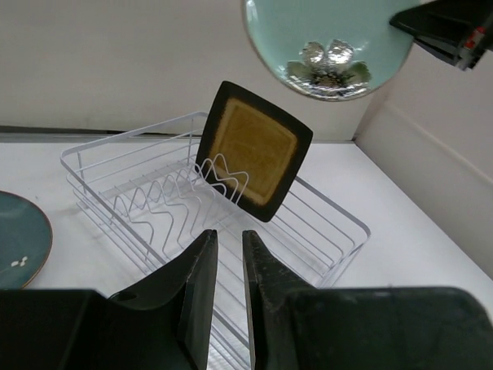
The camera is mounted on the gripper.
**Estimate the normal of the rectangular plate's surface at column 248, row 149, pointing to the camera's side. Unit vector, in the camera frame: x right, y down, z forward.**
(-0.55, 0.25, -0.80)

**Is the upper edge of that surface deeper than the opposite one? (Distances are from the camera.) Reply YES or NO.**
NO

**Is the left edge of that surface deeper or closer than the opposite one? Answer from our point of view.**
deeper

